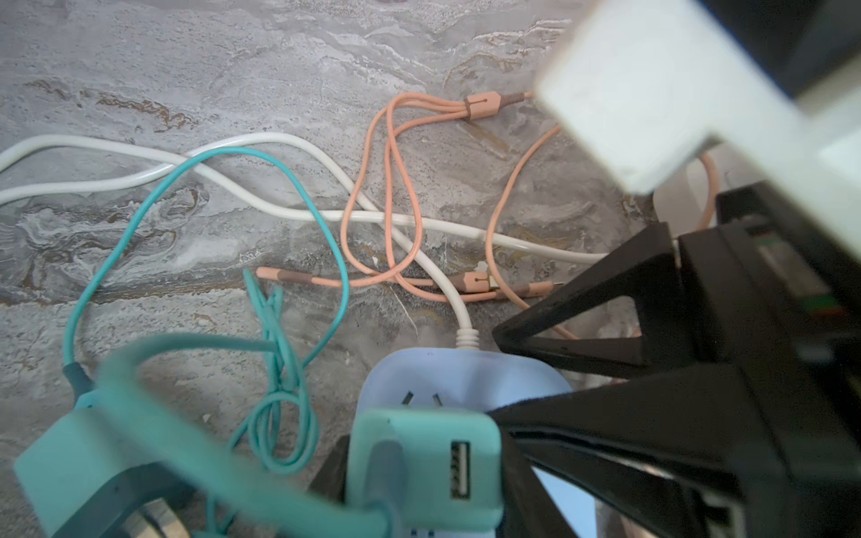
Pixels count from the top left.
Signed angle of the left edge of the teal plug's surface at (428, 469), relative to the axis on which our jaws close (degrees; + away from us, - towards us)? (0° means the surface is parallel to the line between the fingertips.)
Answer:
-4
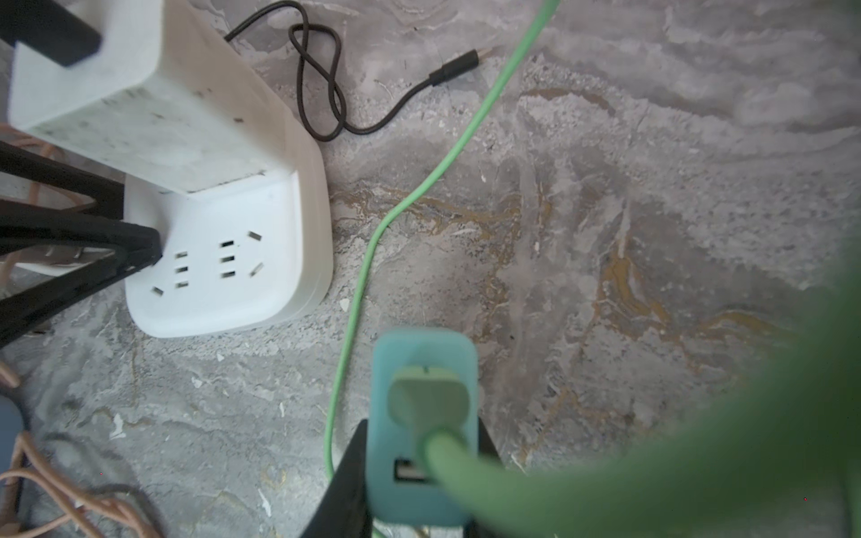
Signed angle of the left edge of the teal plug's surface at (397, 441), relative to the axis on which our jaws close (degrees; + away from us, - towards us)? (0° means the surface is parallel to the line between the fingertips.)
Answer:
4
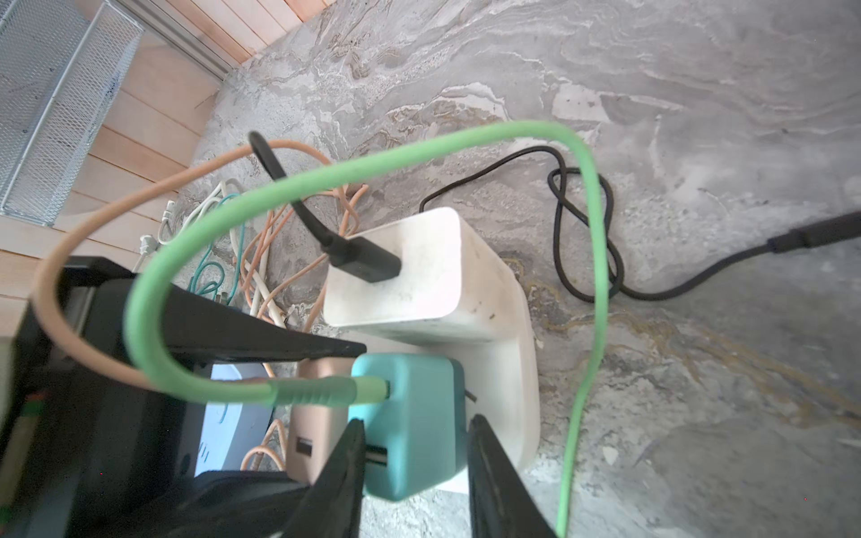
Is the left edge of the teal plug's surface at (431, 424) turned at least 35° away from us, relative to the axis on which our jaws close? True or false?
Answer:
False
